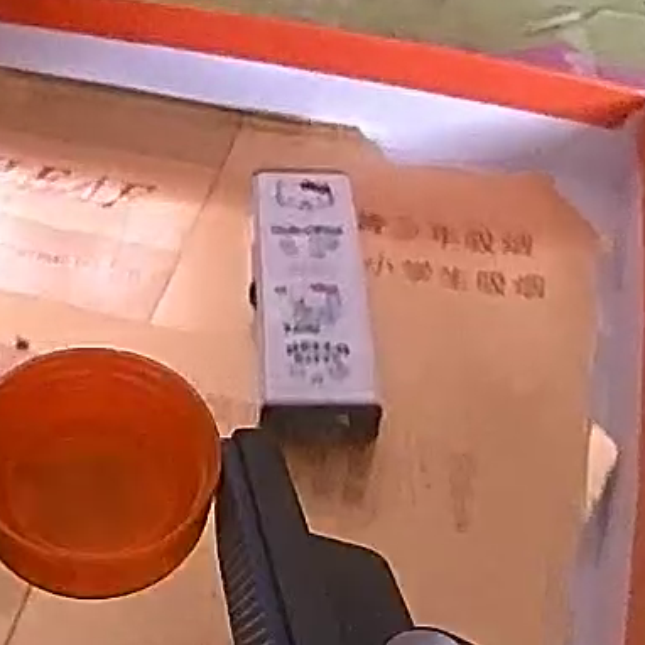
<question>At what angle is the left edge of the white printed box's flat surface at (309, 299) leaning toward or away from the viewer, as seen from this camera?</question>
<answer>4 degrees toward</answer>
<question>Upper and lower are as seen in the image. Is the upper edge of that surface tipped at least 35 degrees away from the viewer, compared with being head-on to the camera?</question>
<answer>yep</answer>
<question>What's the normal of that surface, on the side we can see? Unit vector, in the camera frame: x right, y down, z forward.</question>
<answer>[0.06, -0.70, -0.71]</answer>
